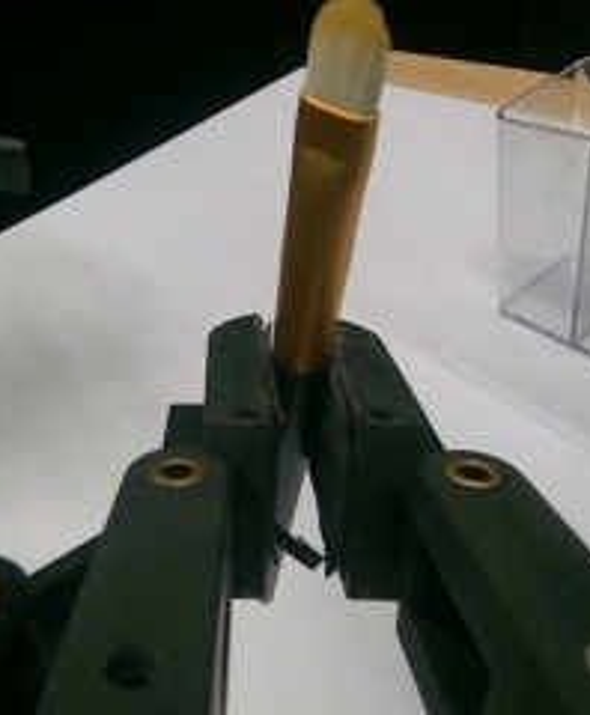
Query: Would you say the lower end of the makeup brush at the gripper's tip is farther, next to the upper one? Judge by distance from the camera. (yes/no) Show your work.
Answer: Ends: lower column 296, row 372; upper column 362, row 0
Axis, upper to lower (right, down, forward): [-0.14, 0.82, 0.56]
Result: Yes.
